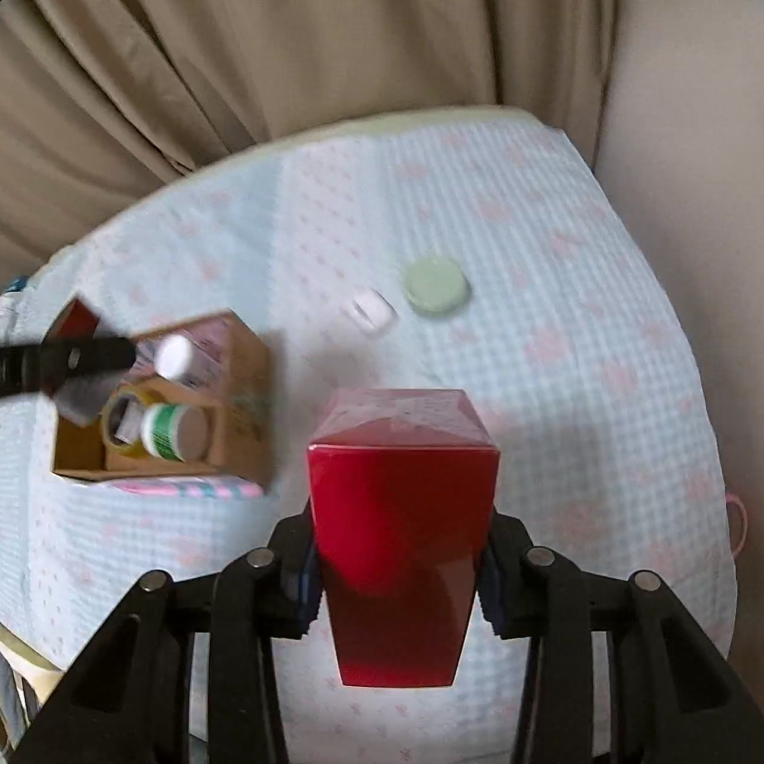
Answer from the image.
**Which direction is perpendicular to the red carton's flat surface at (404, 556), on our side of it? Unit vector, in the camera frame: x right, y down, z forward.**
(-0.03, 0.20, -0.98)

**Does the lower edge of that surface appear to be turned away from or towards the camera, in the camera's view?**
Away.

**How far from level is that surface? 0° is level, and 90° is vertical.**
34°.

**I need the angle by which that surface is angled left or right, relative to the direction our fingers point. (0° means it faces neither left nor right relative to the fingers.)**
0°.

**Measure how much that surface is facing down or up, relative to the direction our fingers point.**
1° up.

